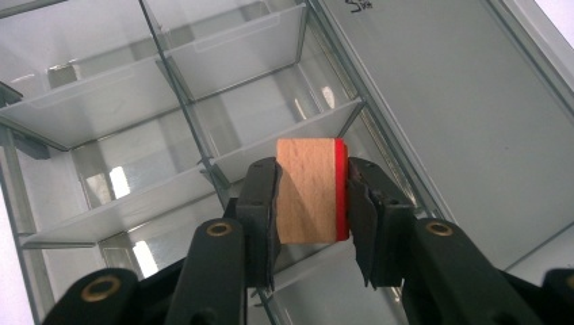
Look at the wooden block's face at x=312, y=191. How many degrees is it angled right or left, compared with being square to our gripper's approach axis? 1 degree left
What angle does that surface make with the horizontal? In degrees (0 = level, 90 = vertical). 17 degrees
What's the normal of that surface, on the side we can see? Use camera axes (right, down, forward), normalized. [-0.02, 0.03, -1.00]
